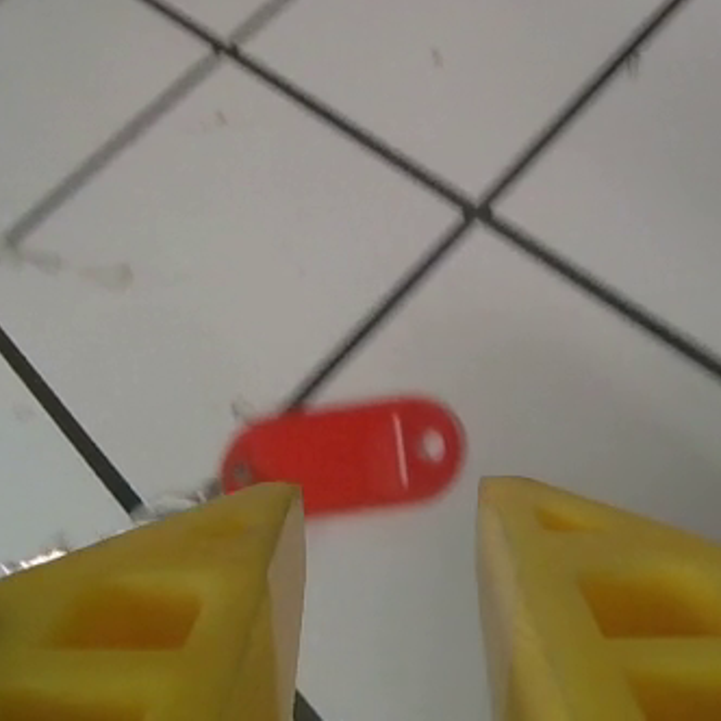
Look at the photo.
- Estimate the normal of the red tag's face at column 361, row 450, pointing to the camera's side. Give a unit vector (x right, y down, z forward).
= x=-0.20, y=-0.40, z=-0.89
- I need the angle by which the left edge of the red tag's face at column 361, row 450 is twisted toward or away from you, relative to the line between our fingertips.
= Away by 10°.
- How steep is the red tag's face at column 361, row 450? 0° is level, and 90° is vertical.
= 3°.
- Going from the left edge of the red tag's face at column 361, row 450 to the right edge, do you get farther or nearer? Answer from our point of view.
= Nearer.
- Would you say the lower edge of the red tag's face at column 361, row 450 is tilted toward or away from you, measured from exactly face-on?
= Toward.
